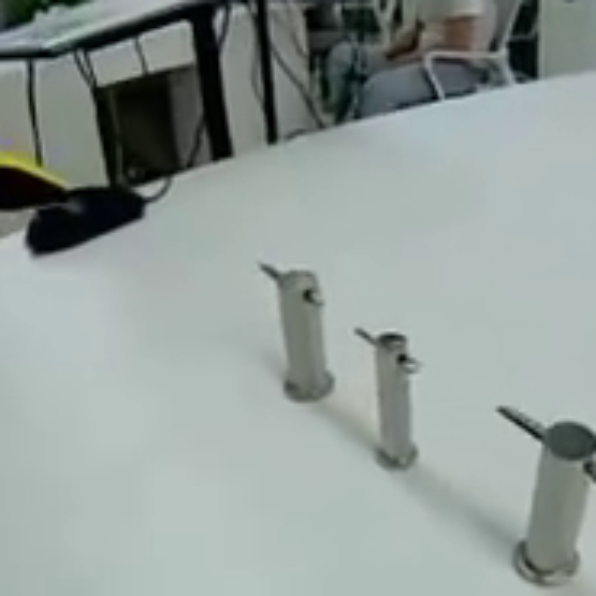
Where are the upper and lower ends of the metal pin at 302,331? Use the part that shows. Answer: 296,262 and 309,401
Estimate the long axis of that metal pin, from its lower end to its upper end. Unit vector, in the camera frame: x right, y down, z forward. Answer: (-0.08, -0.88, -0.47)
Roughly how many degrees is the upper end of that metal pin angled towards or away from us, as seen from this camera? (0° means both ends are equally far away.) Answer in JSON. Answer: {"direction": "towards", "degrees": 31}
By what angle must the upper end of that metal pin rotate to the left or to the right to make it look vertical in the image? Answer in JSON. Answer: {"turn": "right", "degrees": 5}
